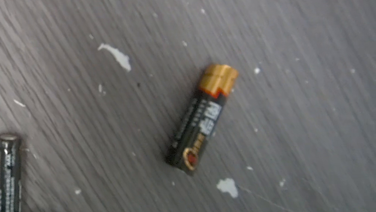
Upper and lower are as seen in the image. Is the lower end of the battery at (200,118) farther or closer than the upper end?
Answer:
closer
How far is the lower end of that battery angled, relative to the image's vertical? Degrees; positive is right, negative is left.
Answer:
-24
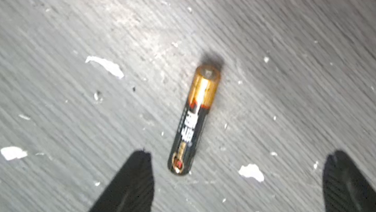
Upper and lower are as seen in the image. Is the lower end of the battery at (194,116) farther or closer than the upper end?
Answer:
farther
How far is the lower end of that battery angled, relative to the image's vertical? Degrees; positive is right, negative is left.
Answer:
-17
